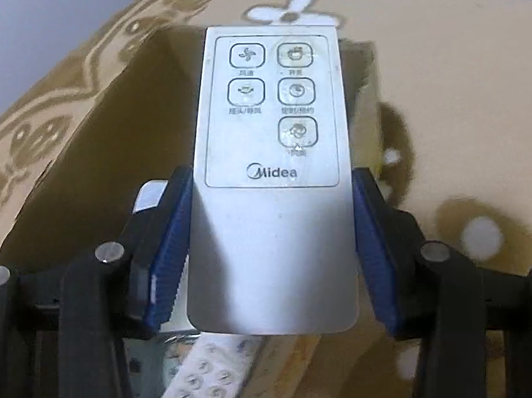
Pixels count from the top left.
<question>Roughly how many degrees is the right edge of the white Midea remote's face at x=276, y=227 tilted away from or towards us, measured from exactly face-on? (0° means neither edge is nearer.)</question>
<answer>Towards us by 3°</answer>
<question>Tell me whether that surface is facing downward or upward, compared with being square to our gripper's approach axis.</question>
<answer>Upward</answer>
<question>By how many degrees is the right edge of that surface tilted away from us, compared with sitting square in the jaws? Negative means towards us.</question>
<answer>-4</answer>
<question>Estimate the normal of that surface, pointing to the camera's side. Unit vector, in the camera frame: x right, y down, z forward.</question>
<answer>[-0.07, -0.18, -0.98]</answer>
